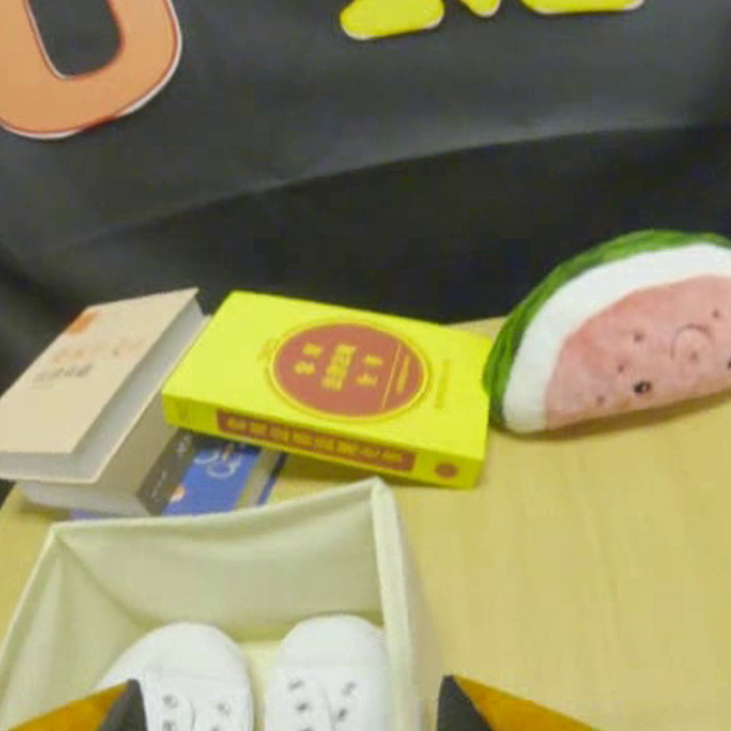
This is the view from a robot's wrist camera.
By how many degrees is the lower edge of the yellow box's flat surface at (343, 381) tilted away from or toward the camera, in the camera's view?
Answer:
45° toward.
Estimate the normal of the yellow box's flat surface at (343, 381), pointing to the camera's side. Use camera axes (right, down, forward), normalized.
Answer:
x=0.09, y=-0.73, z=-0.68
